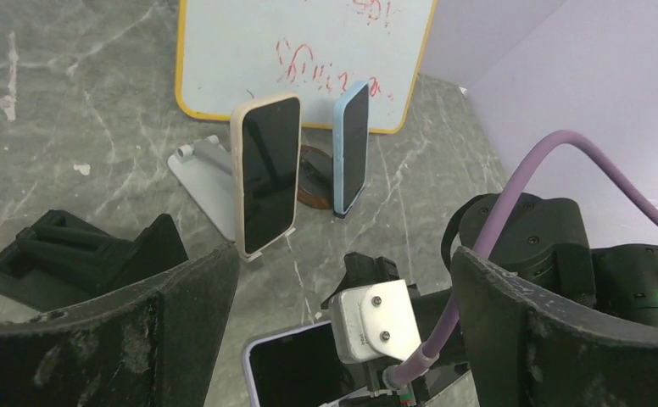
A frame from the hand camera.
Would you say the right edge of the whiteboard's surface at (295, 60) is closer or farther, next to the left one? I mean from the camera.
Farther.
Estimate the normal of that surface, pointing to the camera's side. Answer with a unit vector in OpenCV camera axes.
x=0.57, y=0.40, z=-0.71
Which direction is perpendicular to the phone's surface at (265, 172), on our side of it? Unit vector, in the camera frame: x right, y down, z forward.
x=0.80, y=0.39, z=-0.45
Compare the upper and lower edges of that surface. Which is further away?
Lower.
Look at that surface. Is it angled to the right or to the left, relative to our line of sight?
Right.
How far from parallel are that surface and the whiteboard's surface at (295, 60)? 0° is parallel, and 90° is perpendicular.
20 degrees.
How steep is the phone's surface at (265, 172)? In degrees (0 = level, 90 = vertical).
57 degrees.
